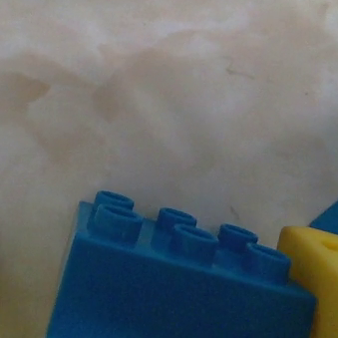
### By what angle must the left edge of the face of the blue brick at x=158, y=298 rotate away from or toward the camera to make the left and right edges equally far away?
Turn it away from the camera by 7°.

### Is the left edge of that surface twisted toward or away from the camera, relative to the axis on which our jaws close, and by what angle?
Toward the camera by 3°.

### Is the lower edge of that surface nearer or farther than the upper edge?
Farther.

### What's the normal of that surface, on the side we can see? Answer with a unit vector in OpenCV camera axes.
x=0.15, y=0.12, z=-0.98

